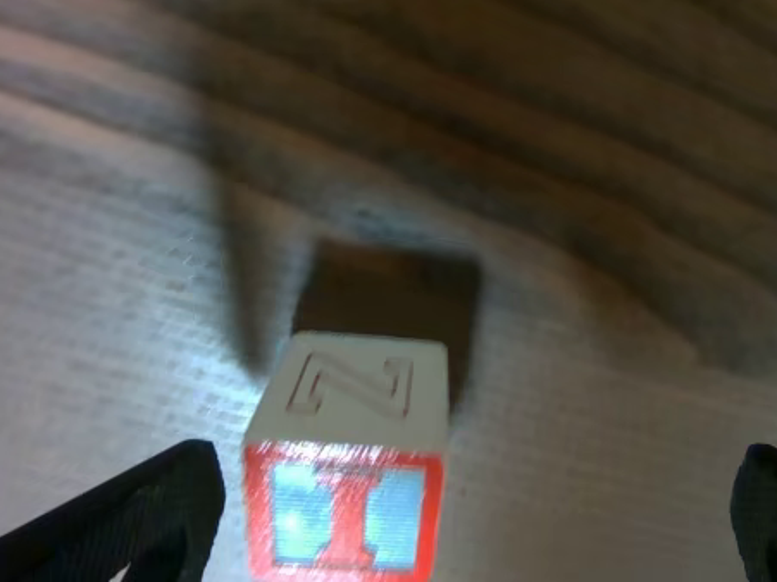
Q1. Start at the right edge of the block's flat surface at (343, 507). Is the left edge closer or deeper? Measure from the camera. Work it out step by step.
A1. Normal (right, down, forward): x=-0.11, y=0.41, z=-0.91
Result: deeper

